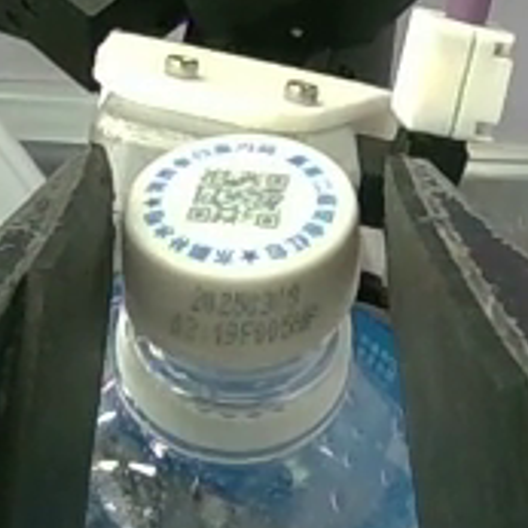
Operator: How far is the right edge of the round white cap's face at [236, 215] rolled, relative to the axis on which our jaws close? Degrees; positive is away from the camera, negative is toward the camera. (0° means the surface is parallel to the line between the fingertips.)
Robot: -1
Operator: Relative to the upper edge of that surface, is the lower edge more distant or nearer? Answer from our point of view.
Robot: Nearer
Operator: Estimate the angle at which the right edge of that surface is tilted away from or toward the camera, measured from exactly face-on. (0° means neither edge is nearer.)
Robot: 3° toward the camera
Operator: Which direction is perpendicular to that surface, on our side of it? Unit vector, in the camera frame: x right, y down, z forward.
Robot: (-0.02, -0.67, -0.75)
